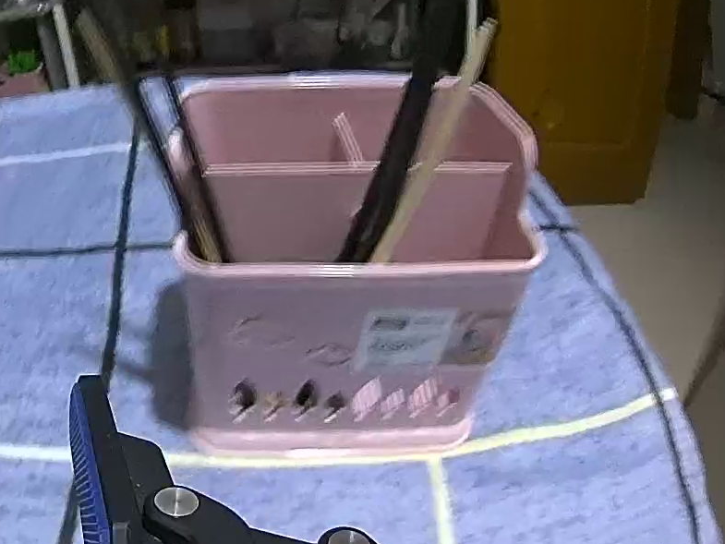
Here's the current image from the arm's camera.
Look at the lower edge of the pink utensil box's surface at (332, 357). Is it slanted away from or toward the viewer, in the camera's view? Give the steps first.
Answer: Normal (right, down, forward): [0.16, 0.66, -0.74]
Result: Away from the viewer.
